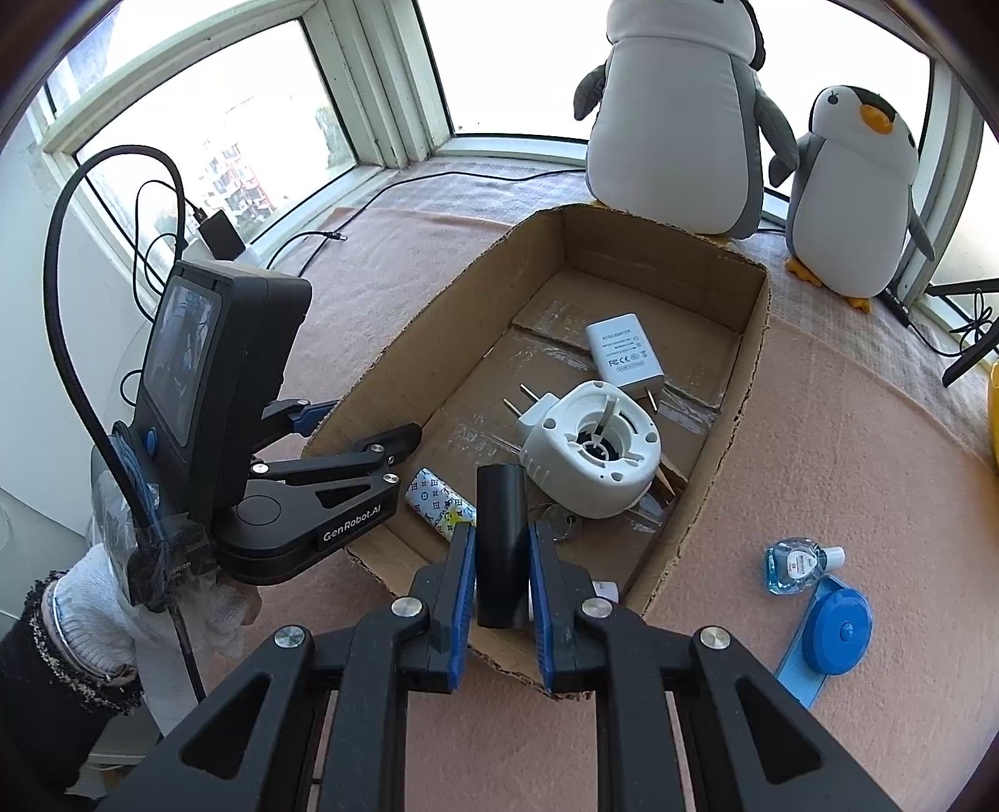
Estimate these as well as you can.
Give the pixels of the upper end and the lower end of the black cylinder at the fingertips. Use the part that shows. <503, 463> and <502, 629>
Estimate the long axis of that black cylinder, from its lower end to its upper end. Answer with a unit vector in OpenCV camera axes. [0.01, -0.93, 0.37]
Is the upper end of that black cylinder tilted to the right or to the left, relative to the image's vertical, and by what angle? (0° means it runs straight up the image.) 0 degrees
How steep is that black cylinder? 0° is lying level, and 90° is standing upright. 11 degrees
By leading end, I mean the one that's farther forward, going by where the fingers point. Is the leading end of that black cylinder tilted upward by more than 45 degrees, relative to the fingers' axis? yes
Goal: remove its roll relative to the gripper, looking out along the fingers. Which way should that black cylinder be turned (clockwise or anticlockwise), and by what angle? 0 degrees
